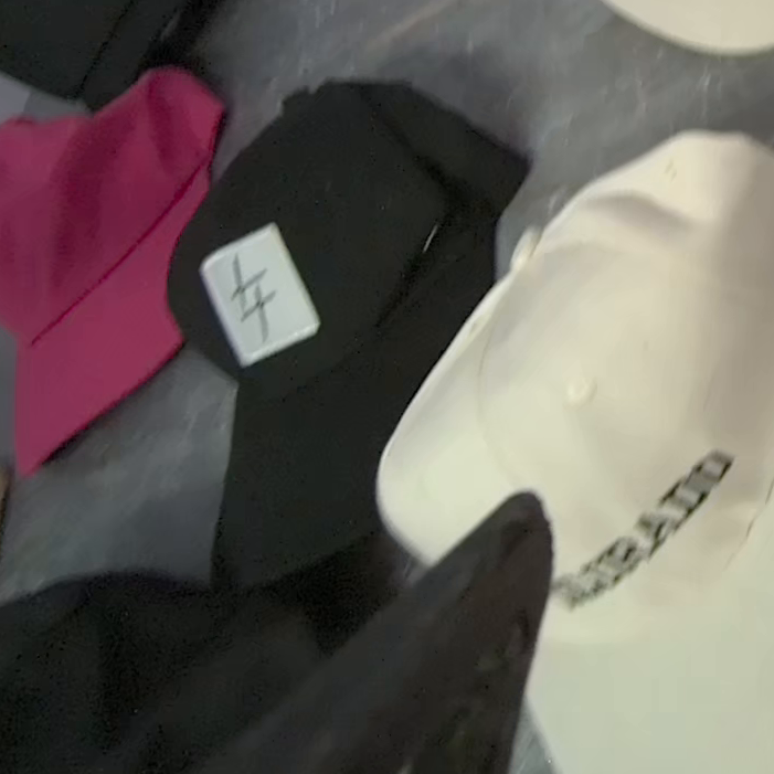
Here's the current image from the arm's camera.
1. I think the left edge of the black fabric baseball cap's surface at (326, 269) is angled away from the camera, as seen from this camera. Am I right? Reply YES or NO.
YES
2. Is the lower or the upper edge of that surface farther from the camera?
the lower edge
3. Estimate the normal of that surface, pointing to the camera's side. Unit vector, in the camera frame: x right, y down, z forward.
(-0.69, 0.23, -0.69)
